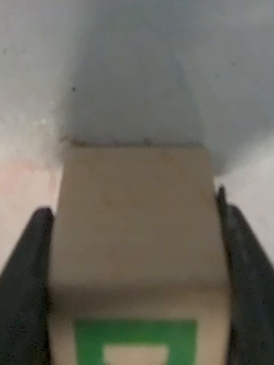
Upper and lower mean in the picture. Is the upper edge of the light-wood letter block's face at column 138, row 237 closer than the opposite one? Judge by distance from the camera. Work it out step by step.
Normal (right, down, forward): (0.00, -0.76, -0.65)
Result: No.

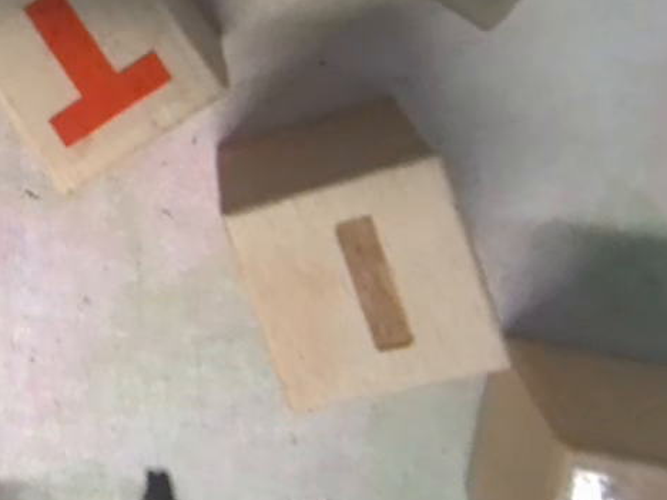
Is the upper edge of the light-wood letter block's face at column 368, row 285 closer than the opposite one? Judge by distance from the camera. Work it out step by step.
Normal (right, down, forward): (0.12, 0.39, -0.91)
Result: Yes.

